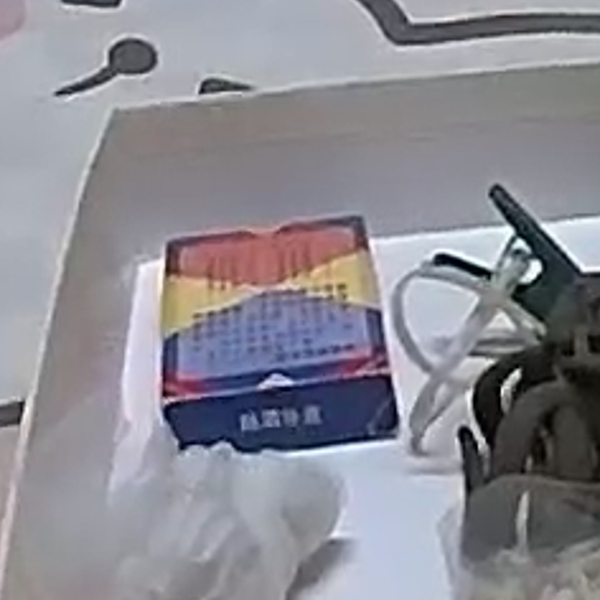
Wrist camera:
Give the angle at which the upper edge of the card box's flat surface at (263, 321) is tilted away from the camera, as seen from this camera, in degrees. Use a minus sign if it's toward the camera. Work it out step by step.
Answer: Normal (right, down, forward): (-0.13, -0.86, -0.50)
Result: 59
